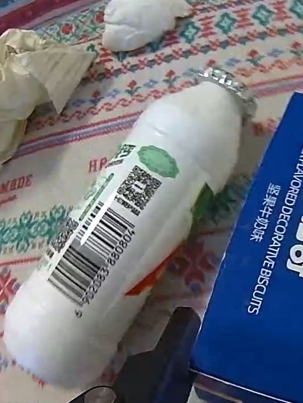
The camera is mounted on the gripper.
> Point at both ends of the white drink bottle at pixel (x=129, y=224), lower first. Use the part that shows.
(x=38, y=378) and (x=235, y=78)
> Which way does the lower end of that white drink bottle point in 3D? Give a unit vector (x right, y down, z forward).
x=-0.56, y=0.81, z=-0.16
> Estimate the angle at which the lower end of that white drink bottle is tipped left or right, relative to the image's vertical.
33 degrees left.
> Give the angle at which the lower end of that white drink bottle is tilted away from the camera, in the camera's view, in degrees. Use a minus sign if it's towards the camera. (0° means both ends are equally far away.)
-6
